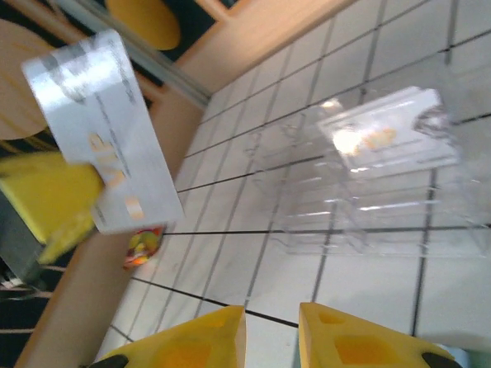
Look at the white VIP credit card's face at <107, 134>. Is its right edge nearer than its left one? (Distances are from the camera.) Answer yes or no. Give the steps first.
Normal (right, down, forward): (-0.29, 0.32, -0.90)
Result: Yes
